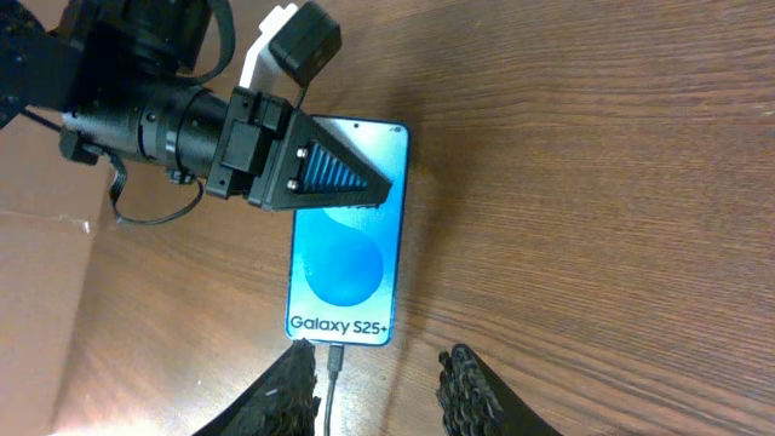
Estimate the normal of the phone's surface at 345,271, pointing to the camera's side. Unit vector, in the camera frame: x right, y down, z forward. [0.03, 0.08, -1.00]
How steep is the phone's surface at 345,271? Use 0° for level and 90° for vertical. 42 degrees
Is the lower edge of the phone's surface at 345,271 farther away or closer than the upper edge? Farther away
